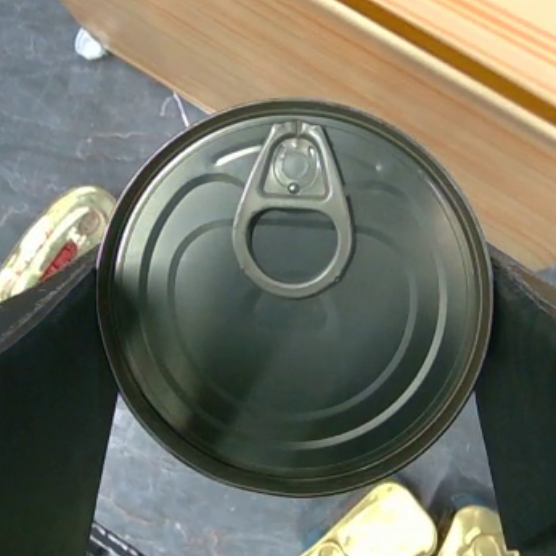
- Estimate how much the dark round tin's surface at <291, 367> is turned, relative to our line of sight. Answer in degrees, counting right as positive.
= -4
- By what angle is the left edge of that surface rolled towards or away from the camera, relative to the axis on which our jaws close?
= away by 4°
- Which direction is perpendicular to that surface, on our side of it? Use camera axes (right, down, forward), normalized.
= (-0.09, 0.03, -1.00)
